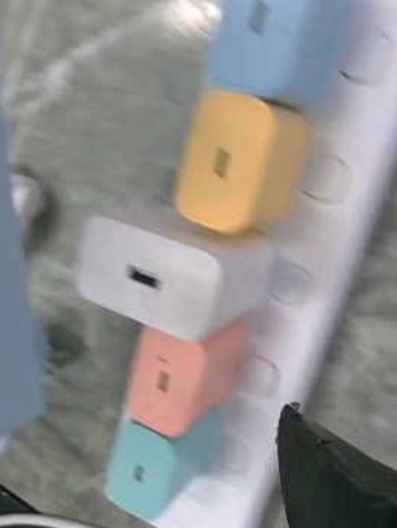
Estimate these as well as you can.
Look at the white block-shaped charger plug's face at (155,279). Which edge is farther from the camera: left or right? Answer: Left.
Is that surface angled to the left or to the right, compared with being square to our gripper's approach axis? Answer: Left.
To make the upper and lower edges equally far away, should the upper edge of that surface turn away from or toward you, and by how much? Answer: Turn it 9 degrees away from me.
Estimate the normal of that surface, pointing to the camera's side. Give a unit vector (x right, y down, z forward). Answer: (-0.41, 0.11, -0.90)
